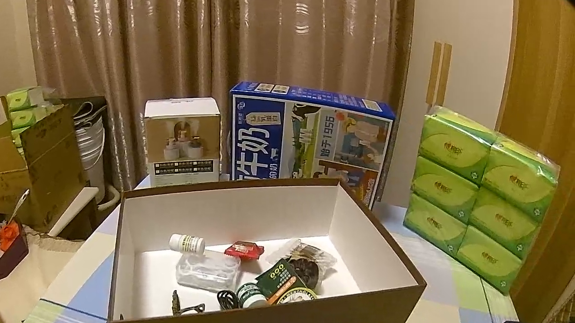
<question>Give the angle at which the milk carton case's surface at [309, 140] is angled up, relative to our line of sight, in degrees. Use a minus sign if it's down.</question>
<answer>-20</answer>
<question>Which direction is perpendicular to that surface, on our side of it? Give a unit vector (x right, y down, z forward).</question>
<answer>[-0.09, 0.40, -0.91]</answer>
